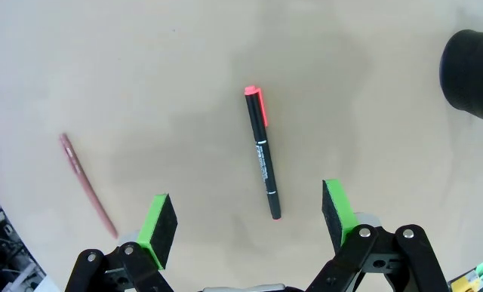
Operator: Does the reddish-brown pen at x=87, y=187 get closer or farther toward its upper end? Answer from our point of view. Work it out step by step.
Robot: Ends: upper x=61, y=134; lower x=116, y=237
Axis, lower to upper (right, down, forward): x=-0.29, y=-0.88, z=-0.37
Result: Closer
